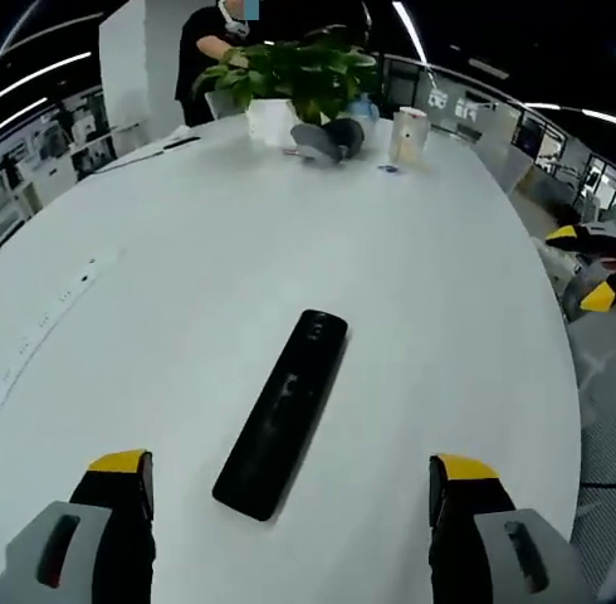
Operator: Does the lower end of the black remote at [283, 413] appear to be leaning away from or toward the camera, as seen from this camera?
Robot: Toward the camera.
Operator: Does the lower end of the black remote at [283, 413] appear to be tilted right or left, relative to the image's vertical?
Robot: Left.
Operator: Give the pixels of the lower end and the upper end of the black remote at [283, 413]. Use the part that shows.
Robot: [240, 511] and [325, 312]
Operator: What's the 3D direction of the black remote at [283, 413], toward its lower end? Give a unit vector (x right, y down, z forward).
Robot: (-0.33, 0.70, -0.64)
